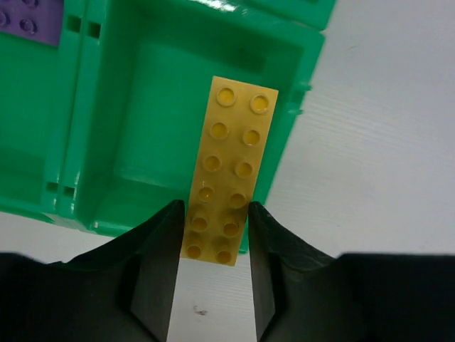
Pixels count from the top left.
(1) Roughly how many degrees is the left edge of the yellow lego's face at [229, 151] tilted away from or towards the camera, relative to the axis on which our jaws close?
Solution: towards the camera by 1°
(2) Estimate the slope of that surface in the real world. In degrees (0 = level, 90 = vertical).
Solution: 7°
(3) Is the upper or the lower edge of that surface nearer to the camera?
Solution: the upper edge
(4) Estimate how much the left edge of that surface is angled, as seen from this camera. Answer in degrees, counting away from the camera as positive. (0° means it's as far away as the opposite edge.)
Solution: -1
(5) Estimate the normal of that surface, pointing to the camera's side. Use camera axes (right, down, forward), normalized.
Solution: x=0.01, y=0.28, z=-0.96
